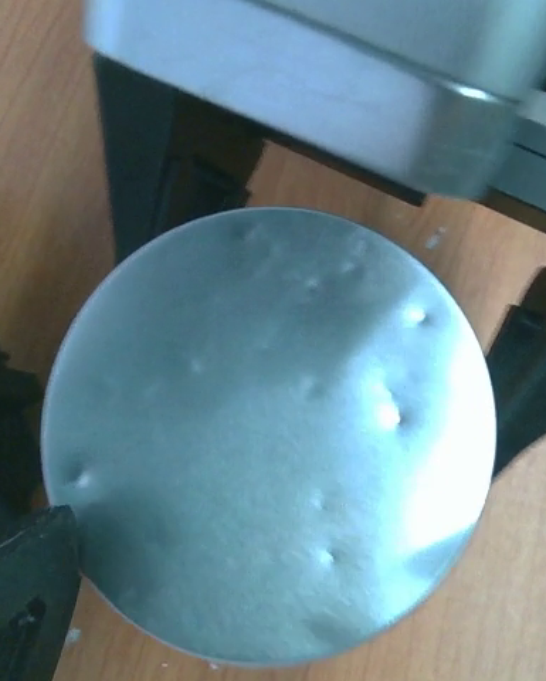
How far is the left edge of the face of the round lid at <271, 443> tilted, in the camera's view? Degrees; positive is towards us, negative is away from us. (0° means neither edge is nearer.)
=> -6
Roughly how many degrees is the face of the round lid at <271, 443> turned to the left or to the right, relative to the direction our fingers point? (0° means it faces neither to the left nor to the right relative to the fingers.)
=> to the right by 1°
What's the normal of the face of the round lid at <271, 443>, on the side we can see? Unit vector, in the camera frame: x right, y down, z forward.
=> x=-0.10, y=-0.22, z=-0.97
